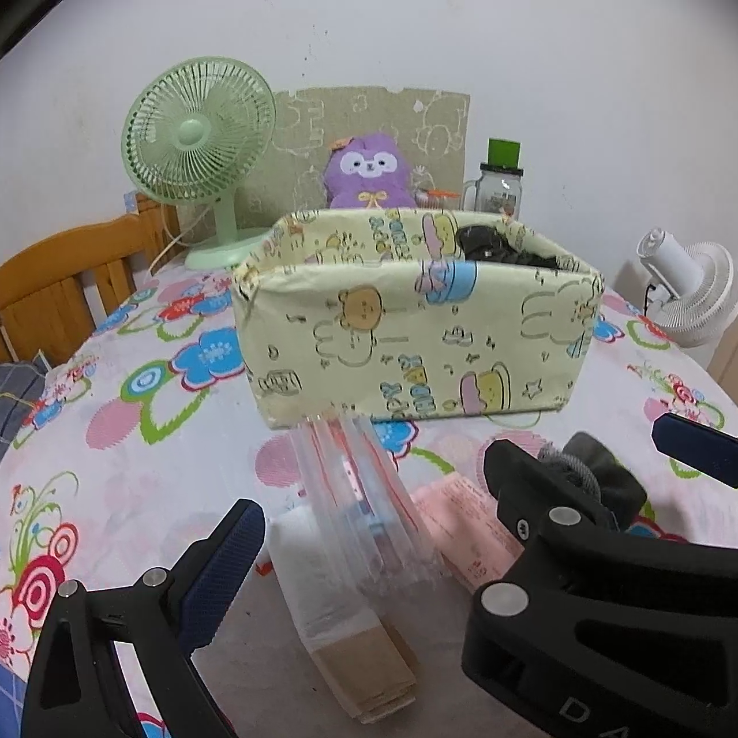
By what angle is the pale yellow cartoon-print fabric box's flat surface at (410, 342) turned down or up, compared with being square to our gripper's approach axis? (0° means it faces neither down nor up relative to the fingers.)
27 degrees down.
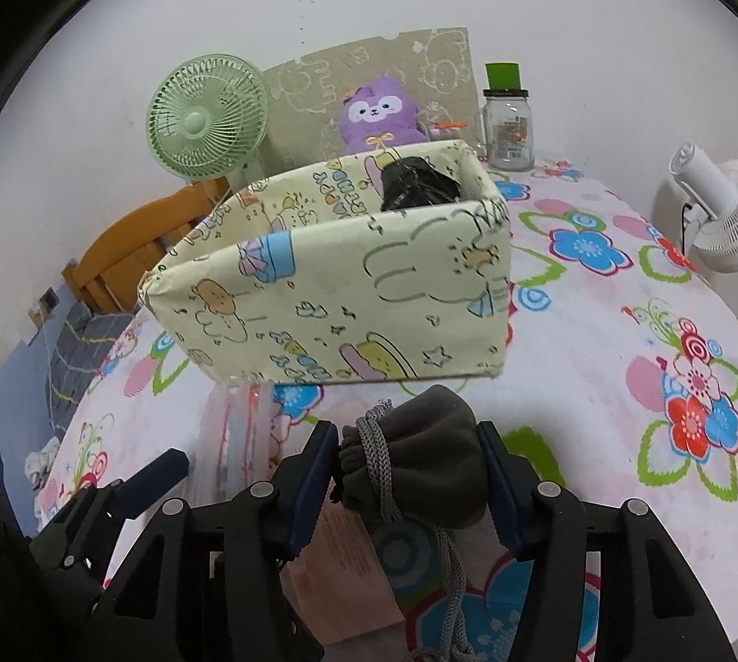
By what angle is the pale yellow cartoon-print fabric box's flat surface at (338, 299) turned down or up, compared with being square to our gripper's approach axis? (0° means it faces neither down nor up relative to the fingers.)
33 degrees down.
